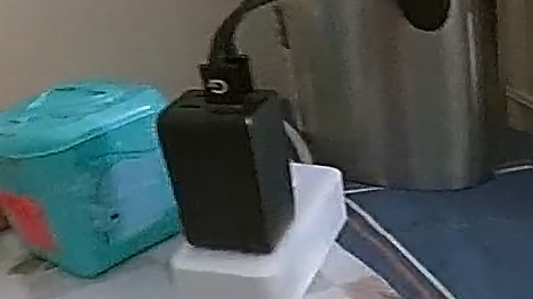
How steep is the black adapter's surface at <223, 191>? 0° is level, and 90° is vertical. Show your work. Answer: Normal (right, down, forward): [-0.25, 0.42, -0.87]
Up: [-0.10, -0.92, -0.38]
Result: 88°.
